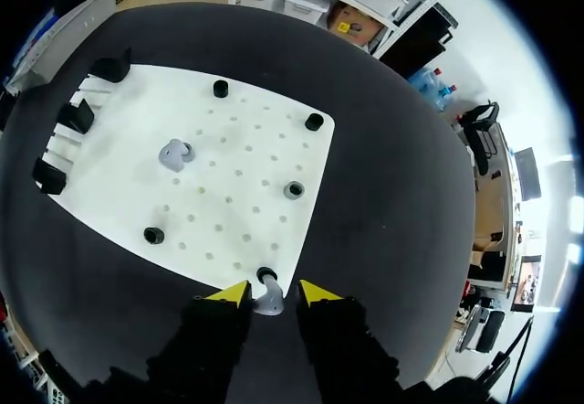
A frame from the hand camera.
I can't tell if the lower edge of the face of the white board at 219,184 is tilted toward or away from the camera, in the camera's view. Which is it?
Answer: Toward
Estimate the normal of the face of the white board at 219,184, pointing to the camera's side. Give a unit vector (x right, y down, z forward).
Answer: x=0.29, y=-0.13, z=-0.95
